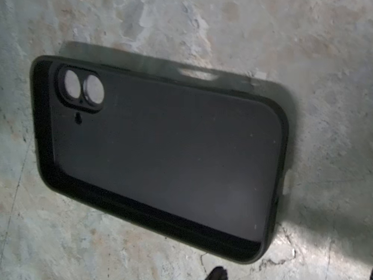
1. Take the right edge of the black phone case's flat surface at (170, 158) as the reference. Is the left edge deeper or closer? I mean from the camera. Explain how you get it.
Normal (right, down, forward): (-0.63, 0.14, -0.76)
Result: Deeper.
